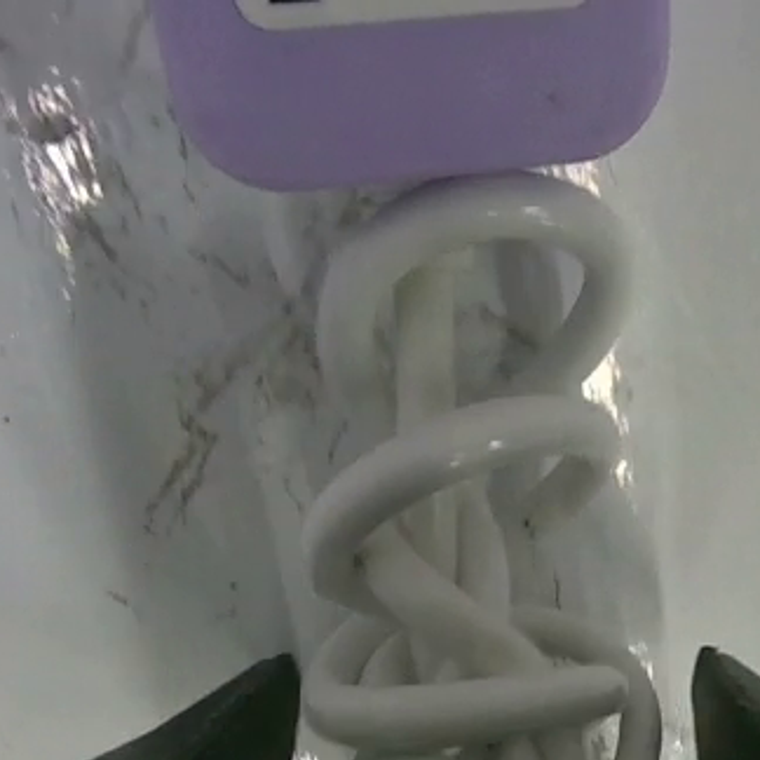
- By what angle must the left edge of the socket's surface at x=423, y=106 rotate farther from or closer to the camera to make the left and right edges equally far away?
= turn it farther from the camera by 6°
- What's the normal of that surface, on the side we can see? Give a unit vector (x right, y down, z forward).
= x=0.07, y=0.28, z=-0.96
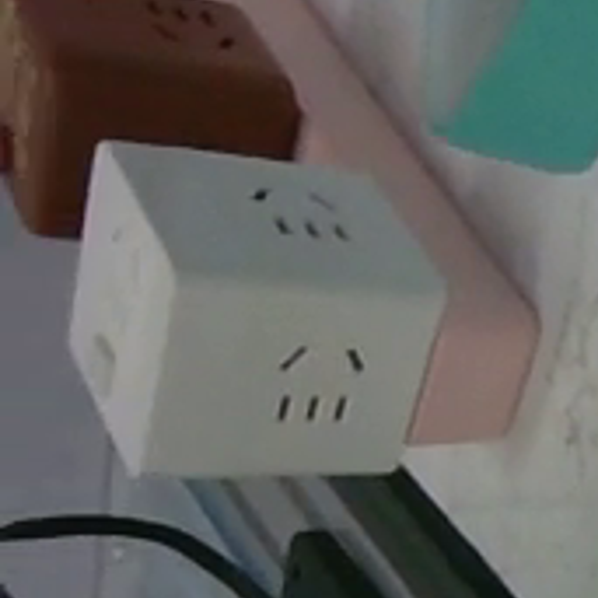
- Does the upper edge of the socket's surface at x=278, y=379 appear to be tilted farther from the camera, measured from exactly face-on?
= no
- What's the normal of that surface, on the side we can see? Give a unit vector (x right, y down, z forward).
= x=0.25, y=0.53, z=-0.81
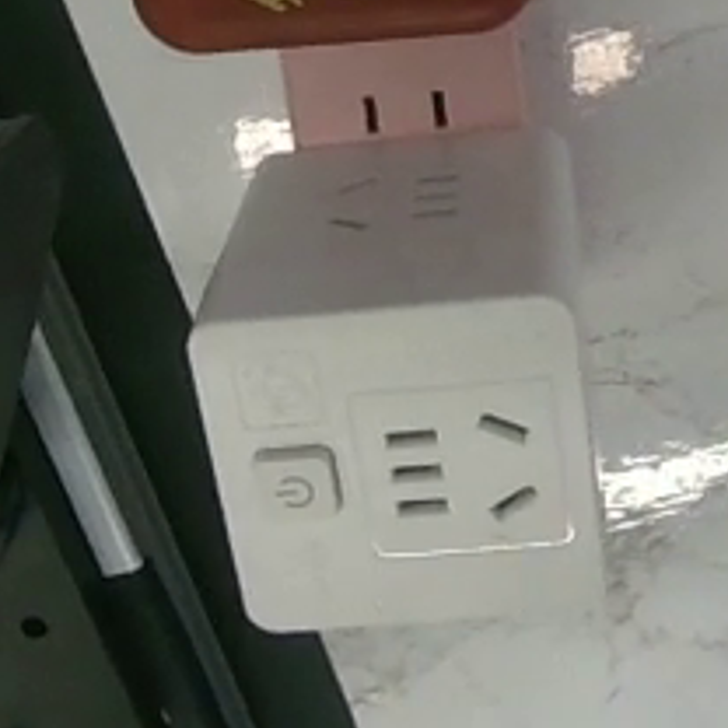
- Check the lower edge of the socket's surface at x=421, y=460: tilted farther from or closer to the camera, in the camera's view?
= farther
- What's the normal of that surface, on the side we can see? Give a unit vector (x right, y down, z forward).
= x=-0.10, y=0.55, z=-0.83
